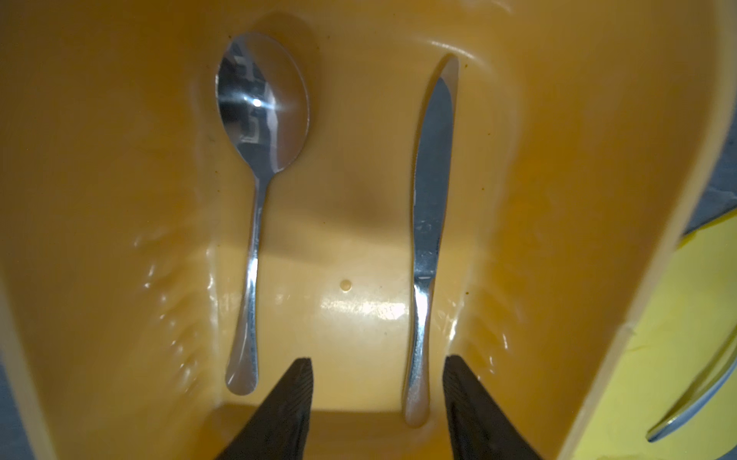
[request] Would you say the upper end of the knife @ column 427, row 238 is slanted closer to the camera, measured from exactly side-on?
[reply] Yep.
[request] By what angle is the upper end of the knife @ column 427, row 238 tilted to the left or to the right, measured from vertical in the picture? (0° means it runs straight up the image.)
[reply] 5 degrees to the right.
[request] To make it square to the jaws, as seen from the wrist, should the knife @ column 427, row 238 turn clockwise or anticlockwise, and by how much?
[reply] Turn it 1 degree anticlockwise.
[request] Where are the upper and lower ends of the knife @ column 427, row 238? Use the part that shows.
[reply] column 443, row 56 and column 411, row 425
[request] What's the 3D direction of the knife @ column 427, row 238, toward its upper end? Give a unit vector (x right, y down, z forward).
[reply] x=0.02, y=-0.94, z=-0.33
